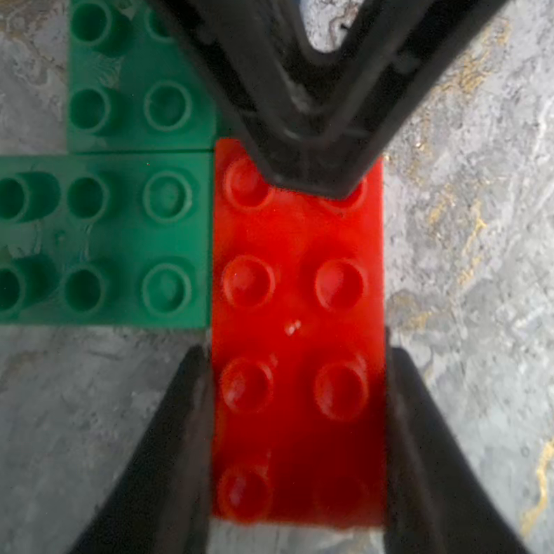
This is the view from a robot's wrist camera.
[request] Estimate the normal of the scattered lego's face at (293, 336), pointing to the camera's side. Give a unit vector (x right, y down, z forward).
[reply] [-0.10, 0.15, -0.98]
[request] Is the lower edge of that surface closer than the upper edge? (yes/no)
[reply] no
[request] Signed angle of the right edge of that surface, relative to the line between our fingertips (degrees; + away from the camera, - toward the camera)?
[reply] -3
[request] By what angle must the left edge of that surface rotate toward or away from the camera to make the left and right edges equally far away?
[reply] turn it 4 deg toward the camera
